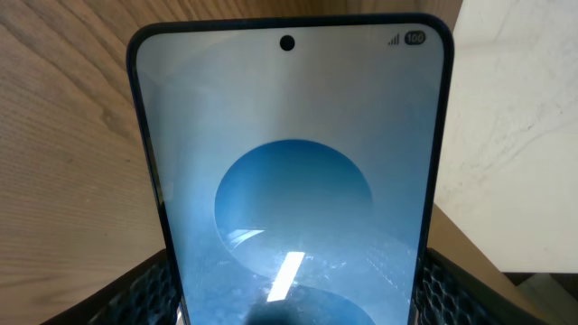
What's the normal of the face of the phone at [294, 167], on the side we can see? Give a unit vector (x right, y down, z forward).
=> (-0.07, 0.32, -0.94)
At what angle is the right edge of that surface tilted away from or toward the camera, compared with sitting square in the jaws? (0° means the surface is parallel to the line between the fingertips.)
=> Toward by 3°.
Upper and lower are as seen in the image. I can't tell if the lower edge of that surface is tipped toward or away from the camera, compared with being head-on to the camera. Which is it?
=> Away.
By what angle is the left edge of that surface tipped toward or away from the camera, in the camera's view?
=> Away by 3°.
